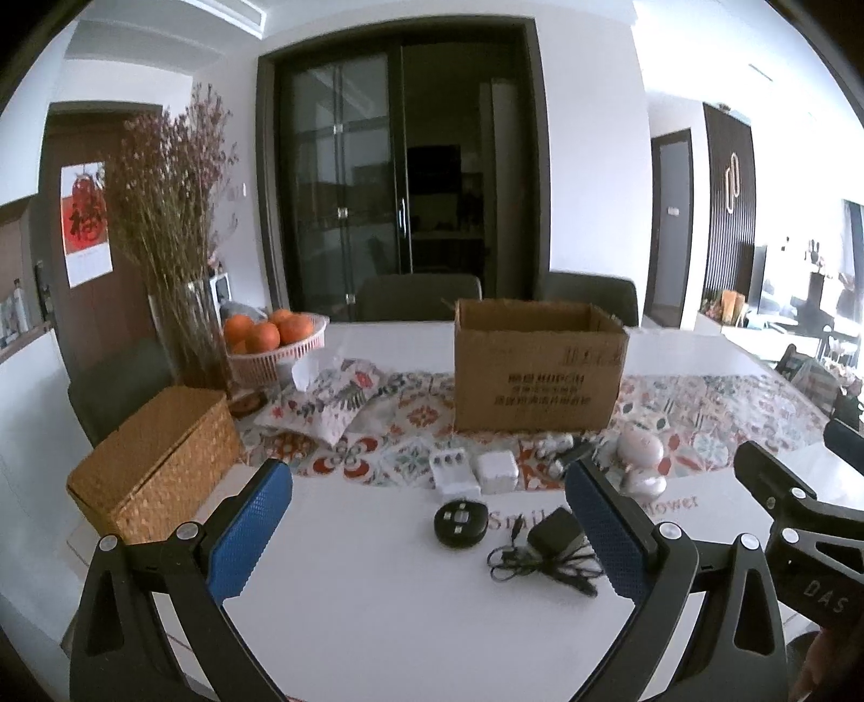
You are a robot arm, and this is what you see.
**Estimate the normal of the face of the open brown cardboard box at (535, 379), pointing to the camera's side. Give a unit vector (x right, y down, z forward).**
x=-0.06, y=0.43, z=-0.90

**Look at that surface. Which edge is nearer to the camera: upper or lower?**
The upper edge

